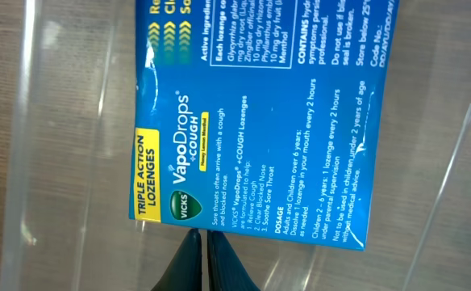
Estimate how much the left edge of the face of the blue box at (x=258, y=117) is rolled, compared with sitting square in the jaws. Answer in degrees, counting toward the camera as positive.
-9

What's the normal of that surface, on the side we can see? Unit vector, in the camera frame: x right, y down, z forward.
(-0.07, 0.16, -0.99)

